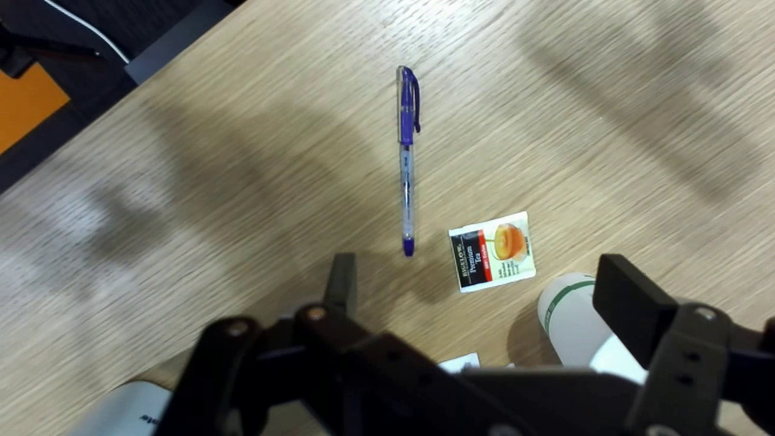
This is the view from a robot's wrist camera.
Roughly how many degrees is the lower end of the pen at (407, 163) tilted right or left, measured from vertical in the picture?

0°

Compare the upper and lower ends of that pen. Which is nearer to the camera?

upper

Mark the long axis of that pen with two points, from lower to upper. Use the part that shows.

(407, 256) and (407, 66)

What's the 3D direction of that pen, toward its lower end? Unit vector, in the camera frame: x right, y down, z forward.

[0.02, 0.97, 0.26]

